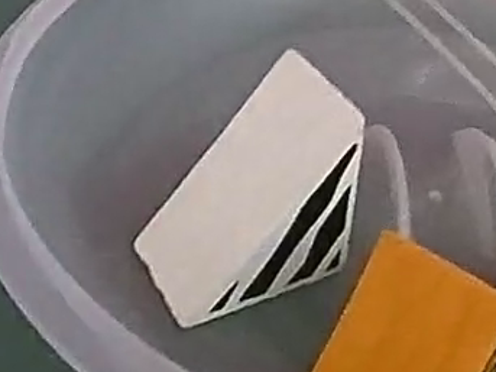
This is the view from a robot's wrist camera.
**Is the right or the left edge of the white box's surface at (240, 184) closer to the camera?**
The right edge

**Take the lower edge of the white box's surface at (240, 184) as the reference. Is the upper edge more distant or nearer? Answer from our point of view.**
More distant

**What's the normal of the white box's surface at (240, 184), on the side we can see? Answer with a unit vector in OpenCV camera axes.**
x=-0.54, y=-0.28, z=-0.79

